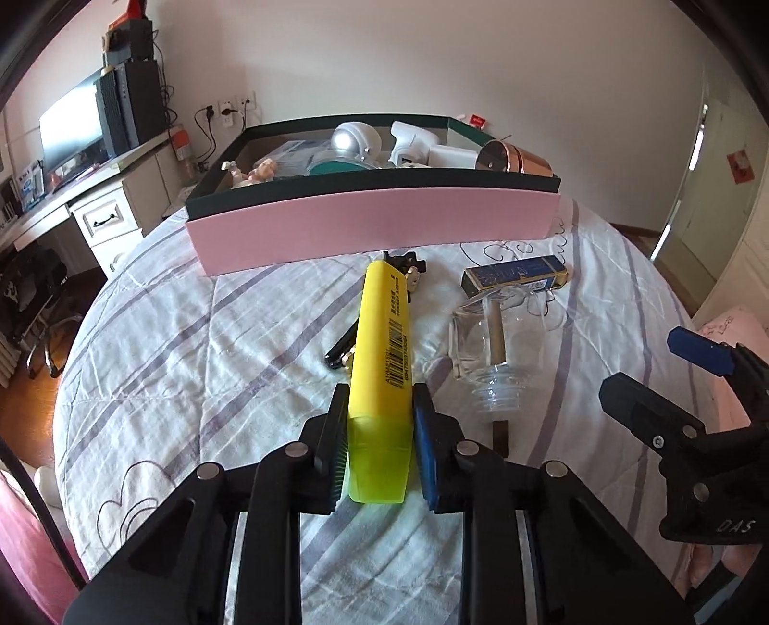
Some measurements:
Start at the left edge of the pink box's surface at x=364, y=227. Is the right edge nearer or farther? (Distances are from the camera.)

Farther.

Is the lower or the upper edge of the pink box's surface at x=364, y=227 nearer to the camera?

Upper.

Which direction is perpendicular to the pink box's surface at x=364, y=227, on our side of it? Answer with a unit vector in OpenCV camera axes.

[0.22, 0.70, -0.68]

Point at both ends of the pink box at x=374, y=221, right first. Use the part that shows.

x=560, y=217 and x=190, y=252

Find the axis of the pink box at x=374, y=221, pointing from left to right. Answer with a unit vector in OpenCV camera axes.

[0.97, -0.15, 0.17]

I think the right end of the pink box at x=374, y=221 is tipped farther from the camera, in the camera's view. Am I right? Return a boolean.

True

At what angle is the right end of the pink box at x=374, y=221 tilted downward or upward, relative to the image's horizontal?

5 degrees up.

